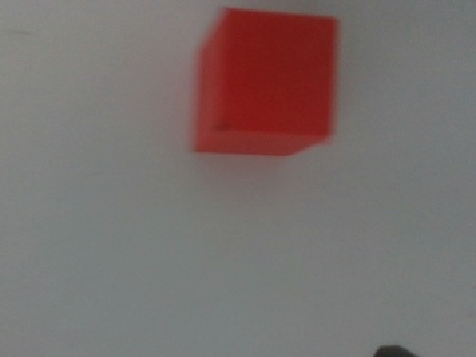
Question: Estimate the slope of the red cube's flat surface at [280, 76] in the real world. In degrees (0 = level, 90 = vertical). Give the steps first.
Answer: Normal (right, down, forward): [0.20, -0.02, -0.98]
Up: [0.24, -0.13, -0.96]
Result: 7°

